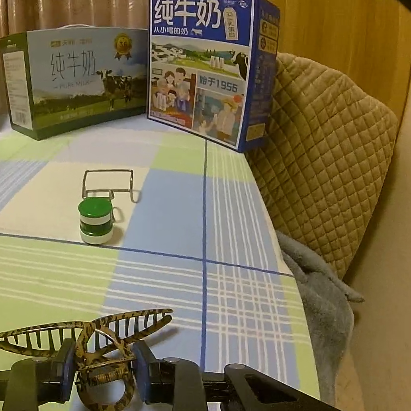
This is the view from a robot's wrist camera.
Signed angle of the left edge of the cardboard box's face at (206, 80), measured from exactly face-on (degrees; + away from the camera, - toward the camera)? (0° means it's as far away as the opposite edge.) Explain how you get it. Normal (right, down, forward): x=-0.58, y=0.32, z=-0.75
Result: 34
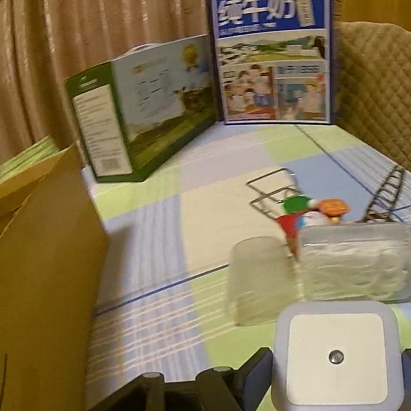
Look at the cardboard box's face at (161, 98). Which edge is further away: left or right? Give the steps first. Normal (right, down, forward): x=0.85, y=0.05, z=-0.52
Result: The right edge.
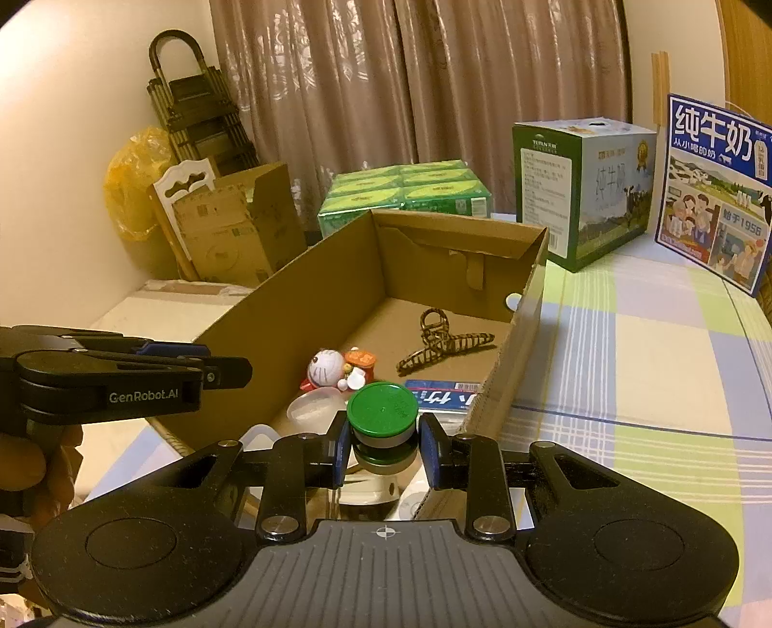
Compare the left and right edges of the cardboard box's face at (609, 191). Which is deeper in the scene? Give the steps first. Normal (right, down, forward): x=0.46, y=0.45, z=-0.76
Result: The right edge.
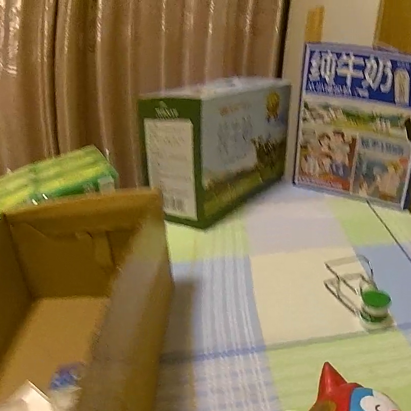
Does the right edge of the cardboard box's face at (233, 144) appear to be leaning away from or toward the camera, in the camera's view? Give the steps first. Normal (right, down, forward): x=0.80, y=0.18, z=-0.57
Result: Away from the camera.
